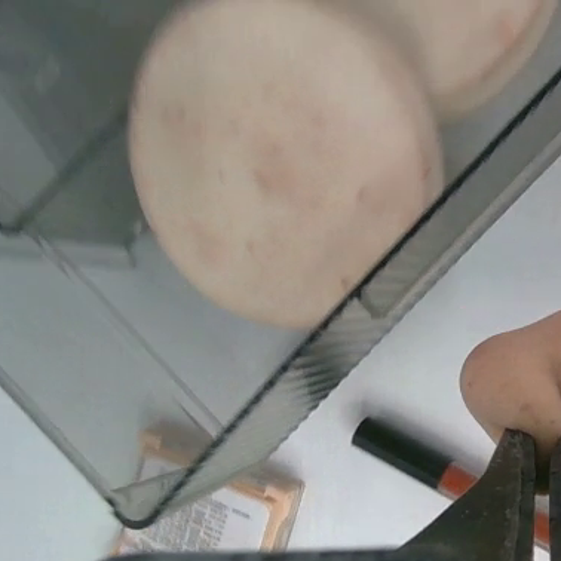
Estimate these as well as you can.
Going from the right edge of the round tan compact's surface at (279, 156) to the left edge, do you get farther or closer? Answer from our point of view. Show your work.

Normal (right, down, forward): (-0.55, 0.16, -0.82)
Result: Farther.

